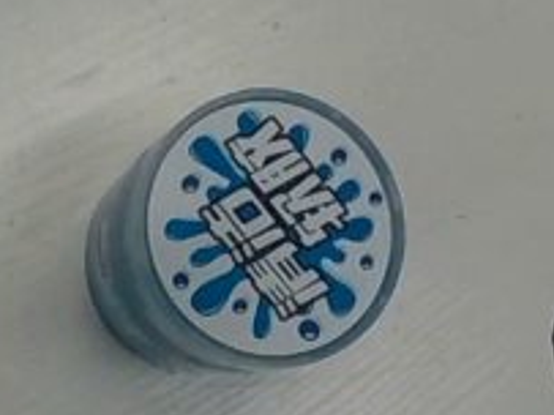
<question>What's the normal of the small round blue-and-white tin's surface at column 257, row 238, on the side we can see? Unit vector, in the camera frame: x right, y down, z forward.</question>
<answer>(0.33, -0.15, -0.93)</answer>
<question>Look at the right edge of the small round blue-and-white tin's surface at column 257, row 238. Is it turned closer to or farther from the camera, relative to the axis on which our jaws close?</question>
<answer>Farther from the camera</answer>
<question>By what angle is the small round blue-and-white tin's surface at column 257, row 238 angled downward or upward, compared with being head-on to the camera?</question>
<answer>Upward by 8 degrees</answer>
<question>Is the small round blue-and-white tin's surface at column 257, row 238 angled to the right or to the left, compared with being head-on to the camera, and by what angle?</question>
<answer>To the right by 18 degrees</answer>
